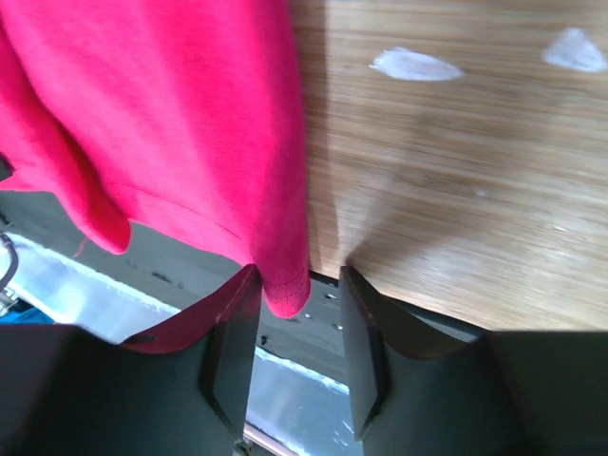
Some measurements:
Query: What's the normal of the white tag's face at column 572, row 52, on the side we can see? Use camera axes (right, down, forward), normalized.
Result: [-0.46, 0.70, -0.55]
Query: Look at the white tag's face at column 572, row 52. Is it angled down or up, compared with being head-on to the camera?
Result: Down
